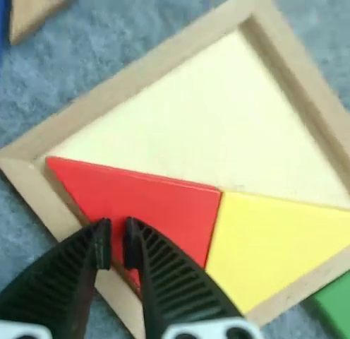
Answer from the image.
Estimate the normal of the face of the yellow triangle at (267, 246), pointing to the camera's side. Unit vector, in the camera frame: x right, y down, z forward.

x=0.20, y=0.17, z=-0.97

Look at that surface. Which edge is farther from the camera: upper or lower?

Lower.

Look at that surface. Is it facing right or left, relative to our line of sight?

Right.

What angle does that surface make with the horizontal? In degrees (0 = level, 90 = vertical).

4 degrees.

